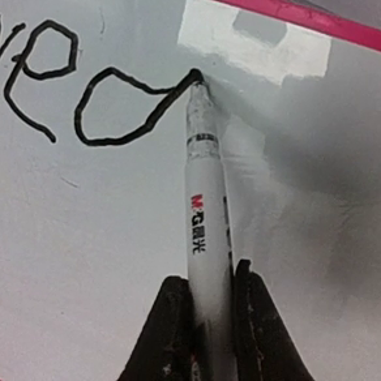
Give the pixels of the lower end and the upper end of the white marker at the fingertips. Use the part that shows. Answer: (220, 380) and (197, 82)
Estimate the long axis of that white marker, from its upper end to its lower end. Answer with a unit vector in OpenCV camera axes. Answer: x=0.04, y=0.81, z=-0.59
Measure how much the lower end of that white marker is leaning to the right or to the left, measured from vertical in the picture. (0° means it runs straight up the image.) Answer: Right by 4°
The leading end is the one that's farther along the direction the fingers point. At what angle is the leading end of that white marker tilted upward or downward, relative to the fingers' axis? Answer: Up by 12°
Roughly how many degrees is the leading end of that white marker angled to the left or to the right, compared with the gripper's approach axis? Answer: Left by 4°
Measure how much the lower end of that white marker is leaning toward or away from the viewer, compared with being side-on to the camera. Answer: Toward by 35°
